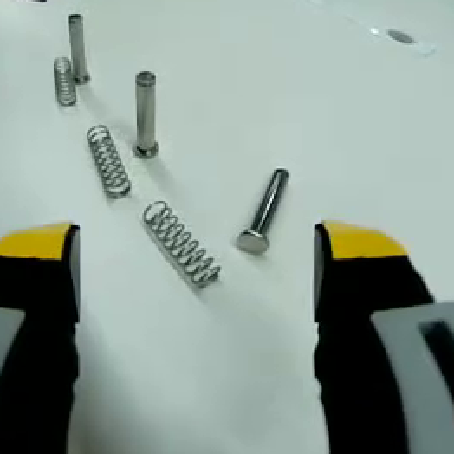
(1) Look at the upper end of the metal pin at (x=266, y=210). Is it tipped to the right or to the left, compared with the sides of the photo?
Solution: to the right
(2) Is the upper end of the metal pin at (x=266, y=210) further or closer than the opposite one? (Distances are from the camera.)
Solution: further
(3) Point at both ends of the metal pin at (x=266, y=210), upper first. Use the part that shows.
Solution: (x=282, y=168) and (x=248, y=252)
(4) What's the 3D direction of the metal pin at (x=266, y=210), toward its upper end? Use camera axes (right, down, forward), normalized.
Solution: [0.36, -0.73, 0.59]
